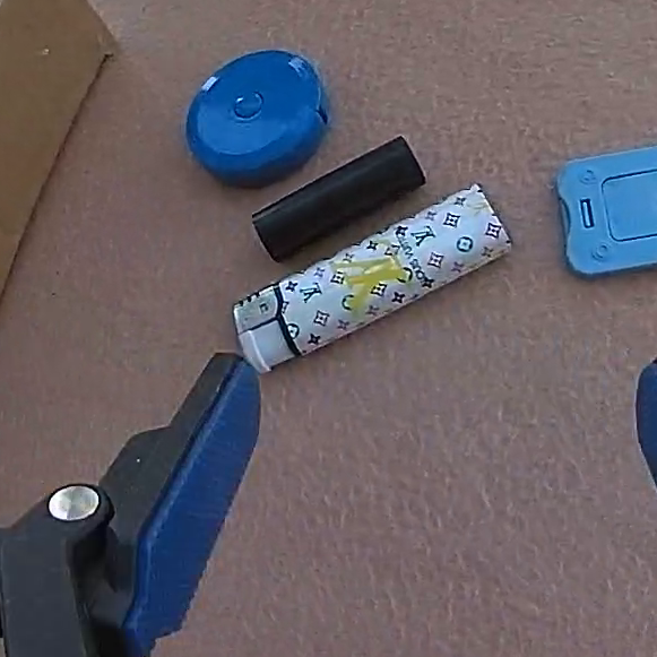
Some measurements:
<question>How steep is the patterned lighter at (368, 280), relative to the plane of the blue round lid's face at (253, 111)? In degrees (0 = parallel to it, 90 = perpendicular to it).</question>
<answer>1 degree</answer>
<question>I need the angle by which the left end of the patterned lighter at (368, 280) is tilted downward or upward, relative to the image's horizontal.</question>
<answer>27 degrees downward</answer>
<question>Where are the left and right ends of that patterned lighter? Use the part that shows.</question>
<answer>(239, 345) and (497, 214)</answer>
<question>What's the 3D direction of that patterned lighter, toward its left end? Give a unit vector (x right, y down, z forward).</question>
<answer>[-0.88, 0.45, 0.17]</answer>
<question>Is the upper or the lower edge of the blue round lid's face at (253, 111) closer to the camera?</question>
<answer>the lower edge</answer>
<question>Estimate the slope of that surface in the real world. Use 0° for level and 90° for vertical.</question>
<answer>1 degree</answer>
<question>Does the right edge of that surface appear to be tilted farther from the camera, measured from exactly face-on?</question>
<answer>no</answer>
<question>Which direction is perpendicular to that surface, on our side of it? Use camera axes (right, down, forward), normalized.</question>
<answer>[-0.30, -0.29, -0.91]</answer>
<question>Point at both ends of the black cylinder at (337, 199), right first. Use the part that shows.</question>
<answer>(414, 157) and (260, 241)</answer>
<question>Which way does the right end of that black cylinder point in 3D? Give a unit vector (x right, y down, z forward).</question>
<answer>[0.87, -0.47, -0.14]</answer>
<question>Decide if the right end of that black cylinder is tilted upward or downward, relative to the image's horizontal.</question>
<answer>upward</answer>
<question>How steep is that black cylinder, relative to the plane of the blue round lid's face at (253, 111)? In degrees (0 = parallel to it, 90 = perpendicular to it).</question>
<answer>1 degree</answer>
